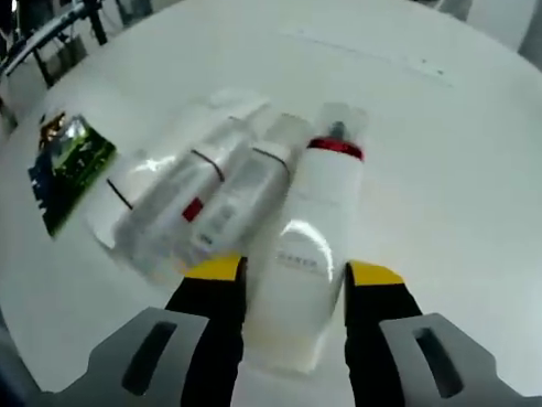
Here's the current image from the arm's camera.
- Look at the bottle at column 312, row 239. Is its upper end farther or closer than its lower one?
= Farther.
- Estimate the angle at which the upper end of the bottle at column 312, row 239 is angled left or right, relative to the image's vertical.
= 15 degrees right.
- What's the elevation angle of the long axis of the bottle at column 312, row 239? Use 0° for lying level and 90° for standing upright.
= 5 degrees.
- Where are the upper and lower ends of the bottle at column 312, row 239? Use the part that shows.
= column 341, row 103 and column 272, row 369
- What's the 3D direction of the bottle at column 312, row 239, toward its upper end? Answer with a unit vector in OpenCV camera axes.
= x=0.31, y=-0.82, z=0.48
